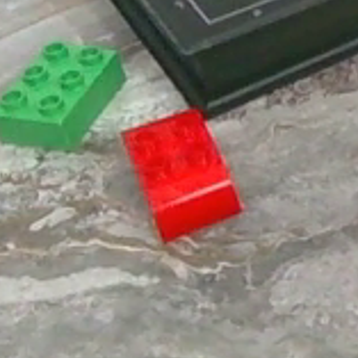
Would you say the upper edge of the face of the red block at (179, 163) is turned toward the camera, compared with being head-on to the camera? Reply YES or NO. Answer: NO
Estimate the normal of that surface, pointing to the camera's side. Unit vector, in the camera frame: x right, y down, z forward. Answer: [-0.17, -0.60, -0.79]
